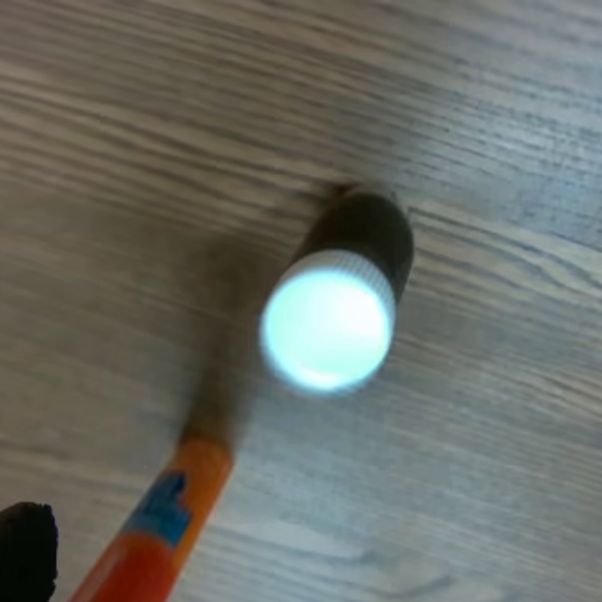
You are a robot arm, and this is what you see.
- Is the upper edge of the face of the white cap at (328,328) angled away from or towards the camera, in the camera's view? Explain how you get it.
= Normal (right, down, forward): x=-0.13, y=0.16, z=-0.98
Result: Towards the camera
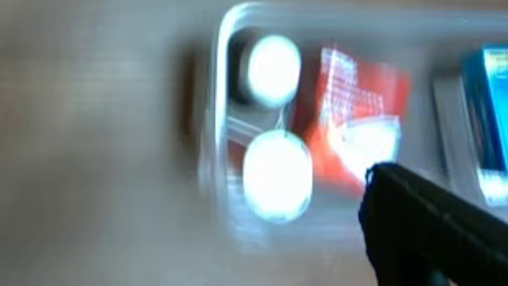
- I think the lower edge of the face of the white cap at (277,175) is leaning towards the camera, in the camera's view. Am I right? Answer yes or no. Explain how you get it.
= Normal (right, down, forward): x=0.27, y=0.11, z=-0.96
Result: No
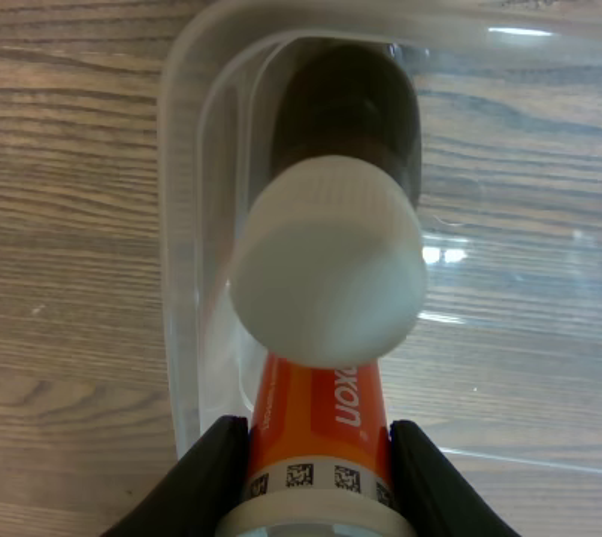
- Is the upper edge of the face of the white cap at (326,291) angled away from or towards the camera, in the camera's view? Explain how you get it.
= Normal (right, down, forward): x=-0.13, y=0.50, z=-0.86
Result: Towards the camera
